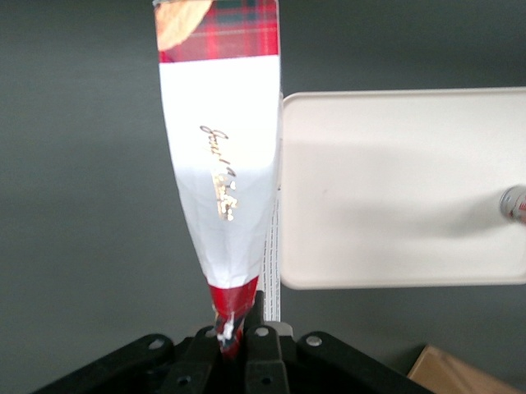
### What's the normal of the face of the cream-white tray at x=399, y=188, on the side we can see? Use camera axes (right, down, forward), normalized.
x=-0.02, y=0.17, z=-0.98

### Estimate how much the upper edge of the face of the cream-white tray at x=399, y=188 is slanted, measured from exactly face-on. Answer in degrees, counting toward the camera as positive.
9

